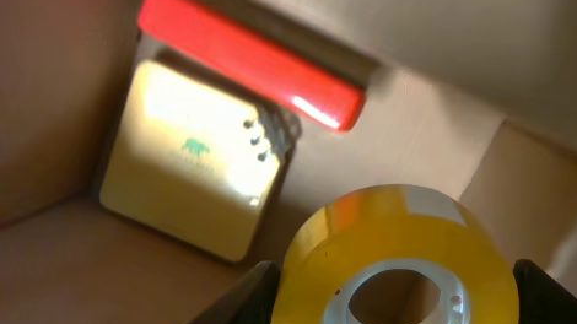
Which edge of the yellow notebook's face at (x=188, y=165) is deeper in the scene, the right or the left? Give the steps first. Normal (right, down, forward): (-0.27, 0.24, -0.93)
Result: left
